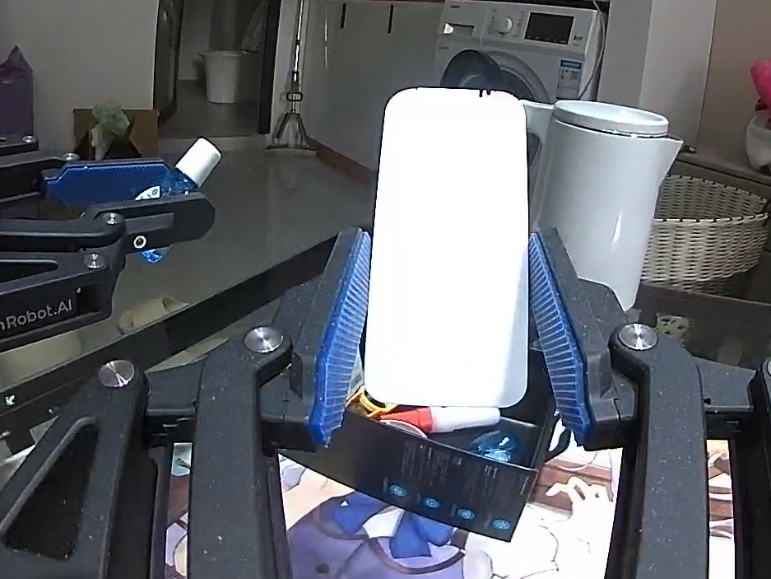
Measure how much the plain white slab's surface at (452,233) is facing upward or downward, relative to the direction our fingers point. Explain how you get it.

Normal (right, down, forward): (-0.10, -0.12, -0.99)
Fingers: (0.11, -0.56, 0.82)
Result: 41 degrees up

